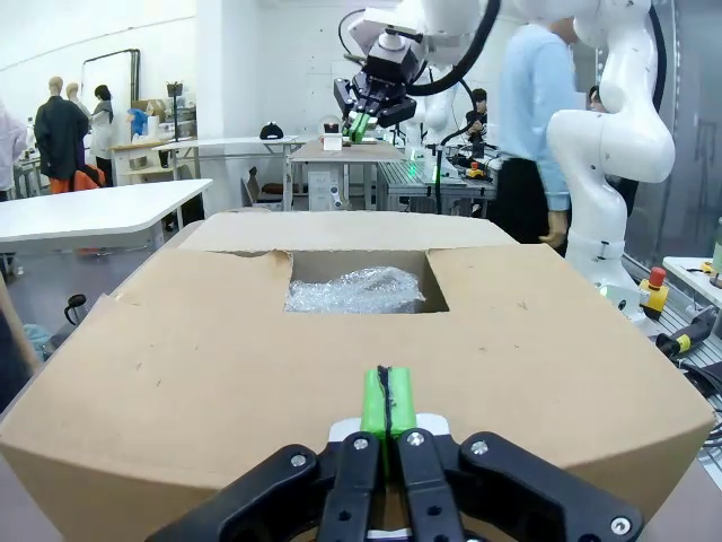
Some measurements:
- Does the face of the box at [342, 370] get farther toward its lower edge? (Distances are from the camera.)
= No
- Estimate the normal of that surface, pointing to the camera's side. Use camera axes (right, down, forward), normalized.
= x=0.01, y=-0.92, z=-0.38
